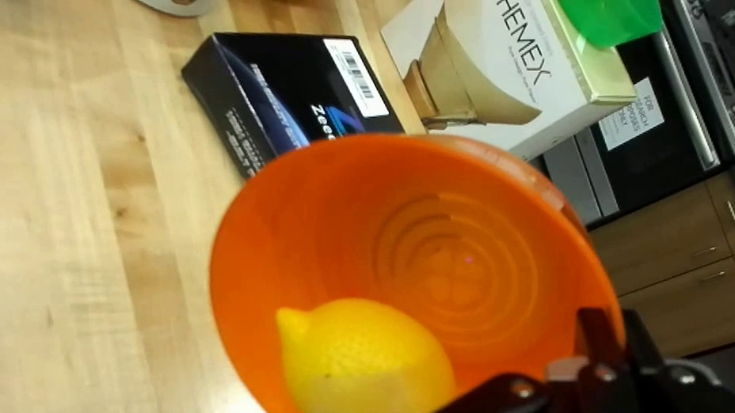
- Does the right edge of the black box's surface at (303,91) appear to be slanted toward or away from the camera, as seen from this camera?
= Away from the camera
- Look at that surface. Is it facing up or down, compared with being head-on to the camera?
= Up
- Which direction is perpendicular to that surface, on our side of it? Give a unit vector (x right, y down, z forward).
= [0.57, -0.49, -0.66]
